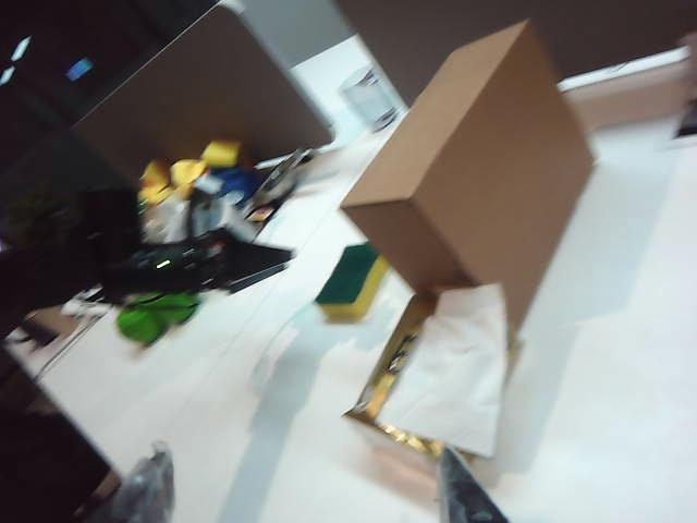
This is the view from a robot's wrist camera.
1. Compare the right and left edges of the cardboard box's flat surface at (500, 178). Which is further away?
the right edge
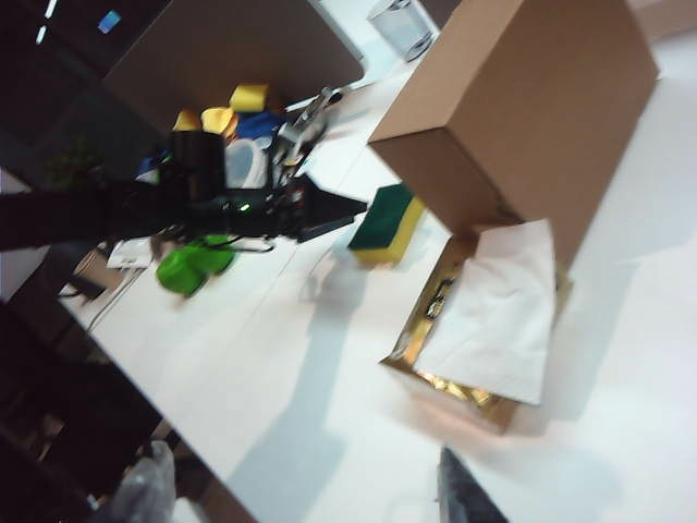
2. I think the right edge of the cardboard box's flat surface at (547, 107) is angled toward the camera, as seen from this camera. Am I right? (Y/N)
N
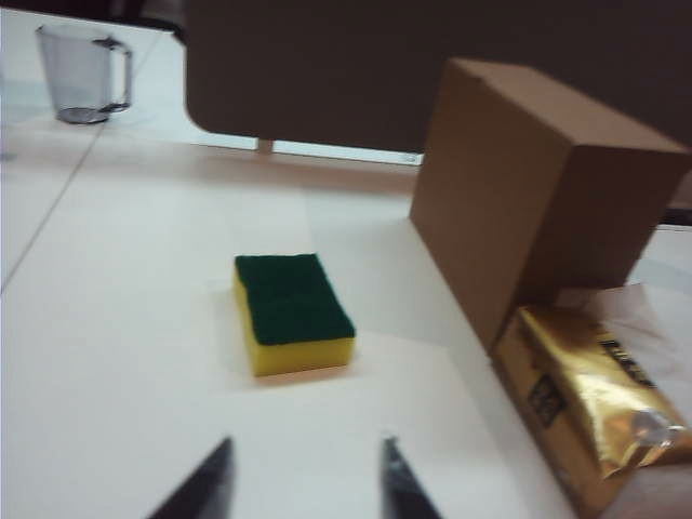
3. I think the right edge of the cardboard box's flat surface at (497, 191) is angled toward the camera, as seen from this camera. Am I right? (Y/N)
Y
